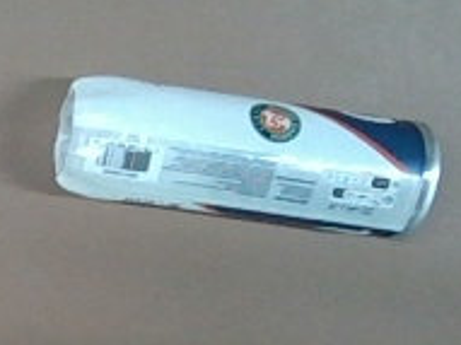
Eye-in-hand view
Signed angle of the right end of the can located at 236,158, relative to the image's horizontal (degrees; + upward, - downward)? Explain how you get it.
Ends: right 435,193; left 59,127
Result: -10
